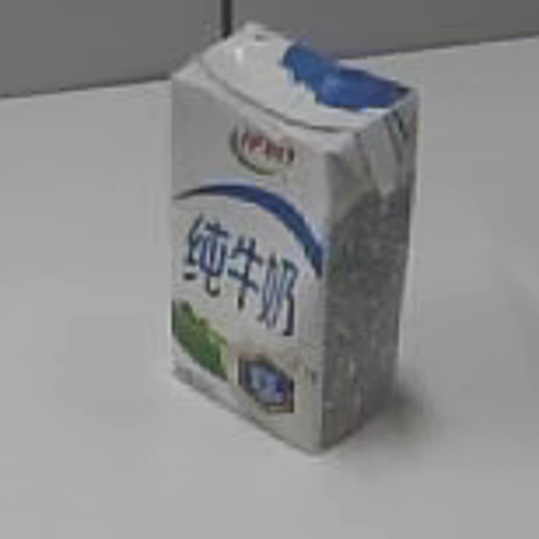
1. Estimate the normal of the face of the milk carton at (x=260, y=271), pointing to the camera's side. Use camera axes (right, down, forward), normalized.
x=-0.69, y=0.38, z=-0.62
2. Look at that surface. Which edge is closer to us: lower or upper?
Upper
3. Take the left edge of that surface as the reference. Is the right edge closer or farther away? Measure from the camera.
Closer
